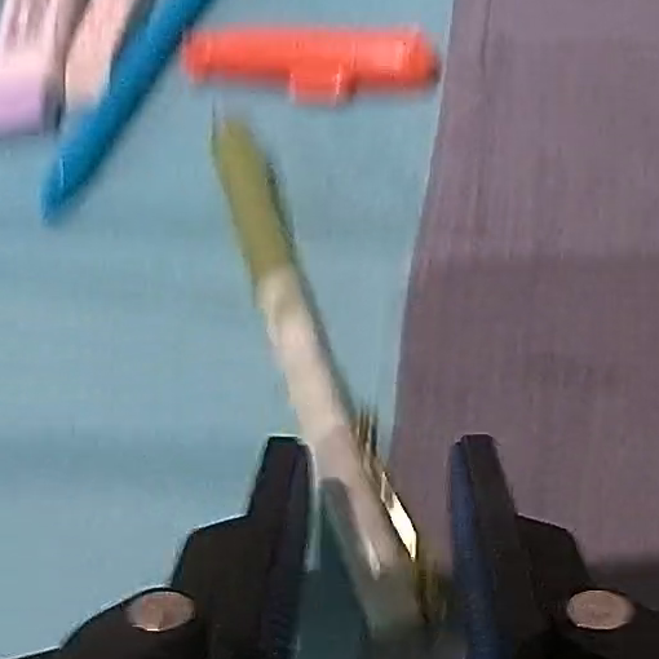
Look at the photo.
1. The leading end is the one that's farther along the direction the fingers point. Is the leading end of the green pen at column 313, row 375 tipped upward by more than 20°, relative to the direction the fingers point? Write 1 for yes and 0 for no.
1
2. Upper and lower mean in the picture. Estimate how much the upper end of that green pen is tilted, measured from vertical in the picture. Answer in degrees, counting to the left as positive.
20
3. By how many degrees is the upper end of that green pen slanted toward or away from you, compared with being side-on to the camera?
29° away
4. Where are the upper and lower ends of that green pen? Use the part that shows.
column 223, row 114 and column 411, row 631
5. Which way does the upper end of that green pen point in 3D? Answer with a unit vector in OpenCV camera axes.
(-0.32, -0.83, 0.47)
